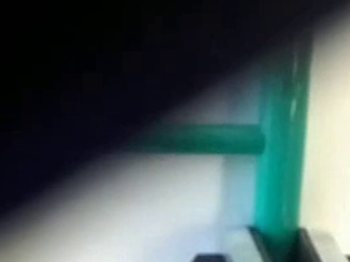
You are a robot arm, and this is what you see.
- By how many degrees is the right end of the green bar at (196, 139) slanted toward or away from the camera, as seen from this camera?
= away by 4°
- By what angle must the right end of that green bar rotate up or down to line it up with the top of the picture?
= turn it down by 1°
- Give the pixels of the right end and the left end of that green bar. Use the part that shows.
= (264, 138) and (129, 141)
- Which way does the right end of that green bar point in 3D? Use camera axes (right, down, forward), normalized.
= x=1.00, y=-0.02, z=0.05
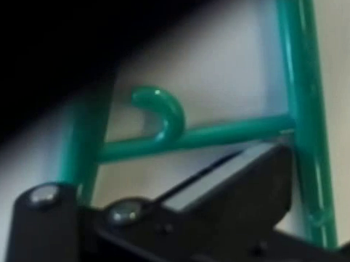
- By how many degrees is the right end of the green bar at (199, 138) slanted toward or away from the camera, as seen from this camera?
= toward by 6°
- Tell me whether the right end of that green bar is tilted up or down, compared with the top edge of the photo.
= up
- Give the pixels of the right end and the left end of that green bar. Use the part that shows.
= (293, 122) and (98, 155)
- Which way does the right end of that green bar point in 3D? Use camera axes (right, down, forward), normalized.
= x=0.98, y=-0.15, z=-0.15
